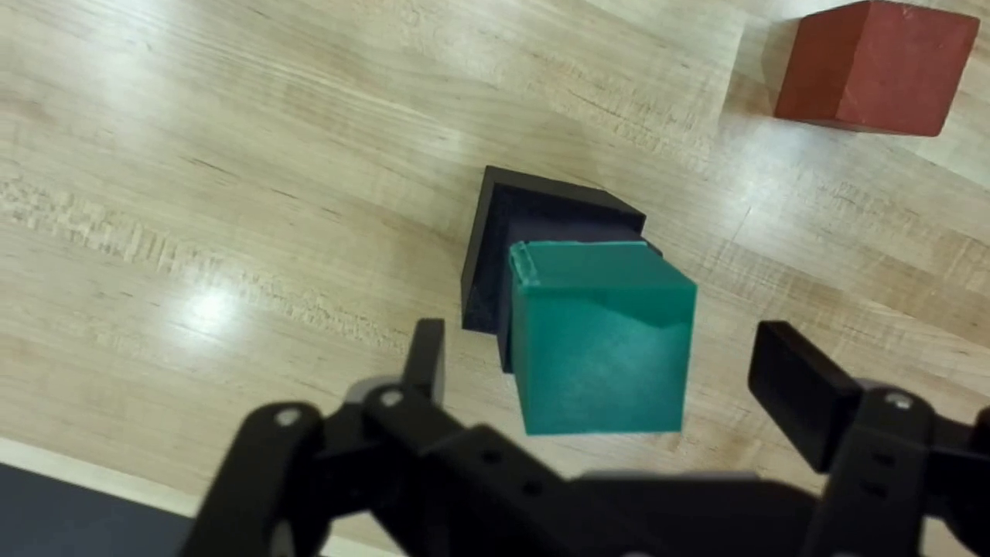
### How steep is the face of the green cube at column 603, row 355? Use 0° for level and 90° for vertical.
2°

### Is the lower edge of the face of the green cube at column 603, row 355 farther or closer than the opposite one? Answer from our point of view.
farther

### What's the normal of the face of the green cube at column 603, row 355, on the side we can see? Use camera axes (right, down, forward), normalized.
[0.00, 0.28, -0.96]

